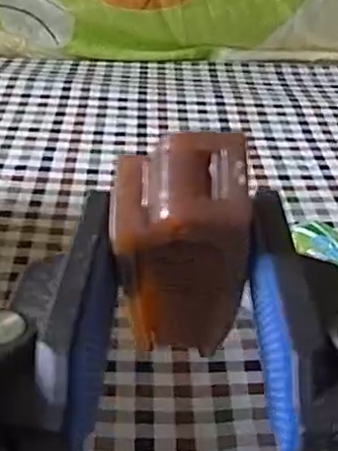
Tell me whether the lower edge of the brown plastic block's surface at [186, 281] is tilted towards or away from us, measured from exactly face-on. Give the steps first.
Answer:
Normal (right, down, forward): (-0.01, 0.68, -0.73)
Result: Away.
